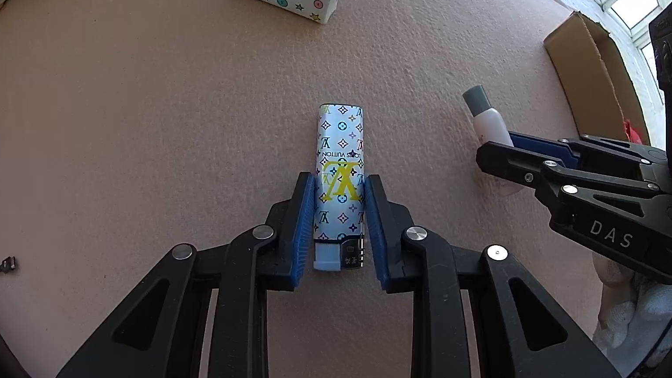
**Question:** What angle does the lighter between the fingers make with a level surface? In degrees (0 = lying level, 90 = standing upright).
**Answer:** 1°.

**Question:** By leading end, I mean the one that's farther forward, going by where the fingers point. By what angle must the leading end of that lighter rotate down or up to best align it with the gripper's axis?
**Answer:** Turn it down by 52°.

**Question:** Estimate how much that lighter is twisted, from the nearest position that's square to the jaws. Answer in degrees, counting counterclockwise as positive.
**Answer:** -2

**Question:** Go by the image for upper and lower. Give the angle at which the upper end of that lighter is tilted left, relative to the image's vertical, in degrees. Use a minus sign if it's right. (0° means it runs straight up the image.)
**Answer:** -1

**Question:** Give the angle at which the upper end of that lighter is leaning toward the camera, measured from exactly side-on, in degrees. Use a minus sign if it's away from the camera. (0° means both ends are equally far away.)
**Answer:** -7

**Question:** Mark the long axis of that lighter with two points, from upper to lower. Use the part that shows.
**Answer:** x=341, y=104 and x=337, y=271

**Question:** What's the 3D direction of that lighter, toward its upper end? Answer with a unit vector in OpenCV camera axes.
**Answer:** x=0.03, y=-0.99, z=0.11

